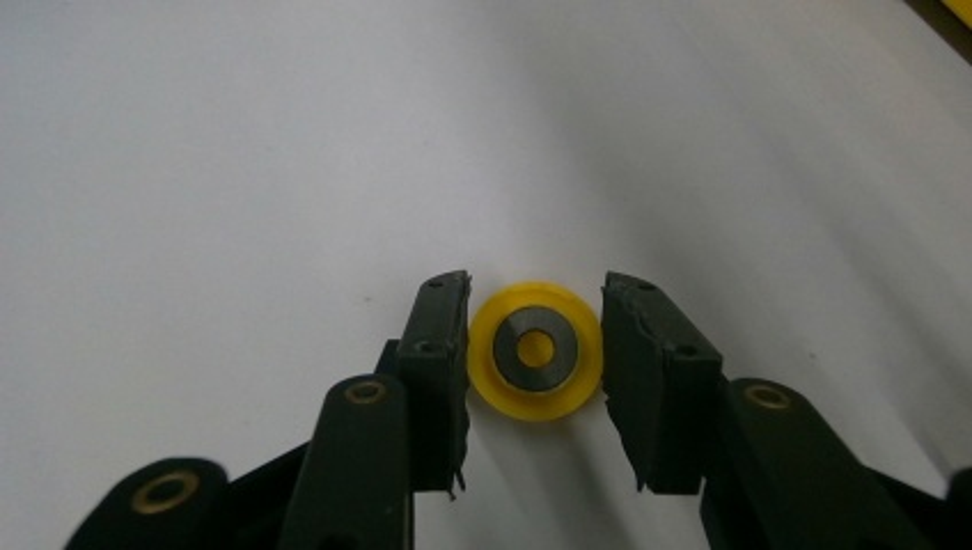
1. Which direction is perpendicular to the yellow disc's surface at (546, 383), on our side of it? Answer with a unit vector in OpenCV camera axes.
x=-0.07, y=-0.06, z=-1.00
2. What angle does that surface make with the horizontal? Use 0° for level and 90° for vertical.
15 degrees
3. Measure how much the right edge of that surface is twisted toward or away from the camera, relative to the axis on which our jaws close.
4 degrees toward the camera
